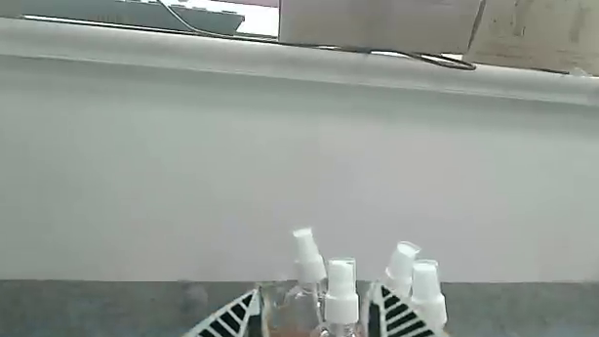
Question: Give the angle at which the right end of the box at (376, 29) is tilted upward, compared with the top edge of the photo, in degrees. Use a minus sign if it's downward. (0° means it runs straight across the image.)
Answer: -1

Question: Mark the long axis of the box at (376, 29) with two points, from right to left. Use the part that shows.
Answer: (479, 32) and (279, 27)

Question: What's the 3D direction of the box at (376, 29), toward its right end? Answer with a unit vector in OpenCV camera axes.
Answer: (1.00, 0.03, 0.01)

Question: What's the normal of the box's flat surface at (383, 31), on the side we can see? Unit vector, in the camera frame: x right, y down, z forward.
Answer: (-0.01, 0.39, -0.92)

